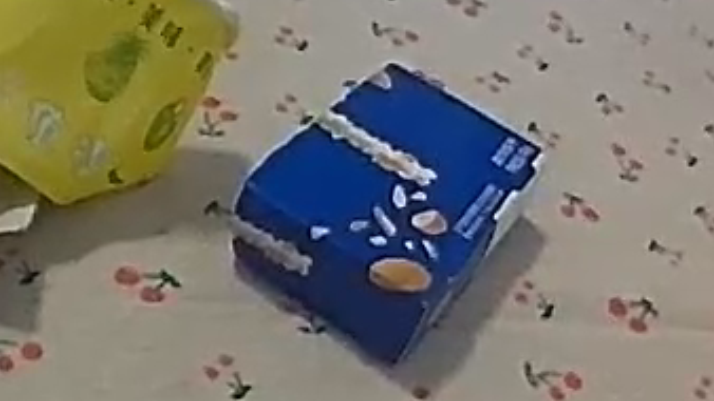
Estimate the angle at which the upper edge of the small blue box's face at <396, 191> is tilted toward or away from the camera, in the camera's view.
Away by 52 degrees
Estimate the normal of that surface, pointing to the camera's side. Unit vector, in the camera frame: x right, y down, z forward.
(0.30, -0.74, -0.60)
